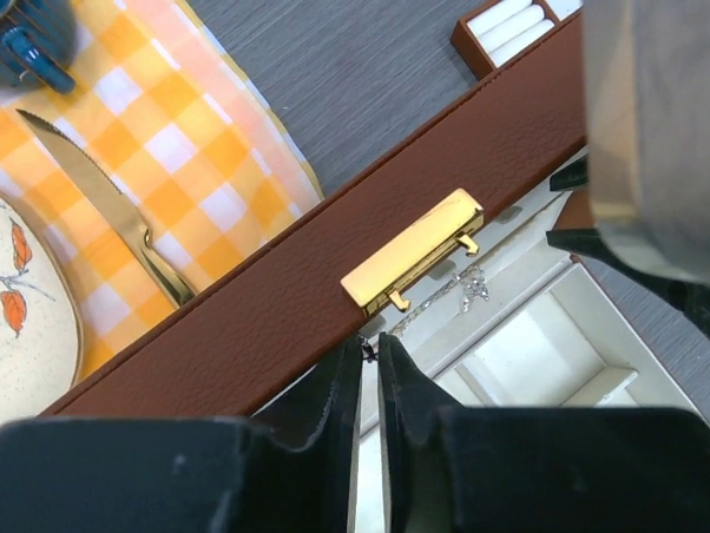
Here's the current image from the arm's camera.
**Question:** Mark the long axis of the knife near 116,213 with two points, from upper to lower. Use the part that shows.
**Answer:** 31,105 and 187,301

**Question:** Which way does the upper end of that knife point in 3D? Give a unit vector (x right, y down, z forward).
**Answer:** [-0.62, -0.78, 0.06]

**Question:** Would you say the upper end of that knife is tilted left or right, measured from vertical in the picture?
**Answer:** Left.

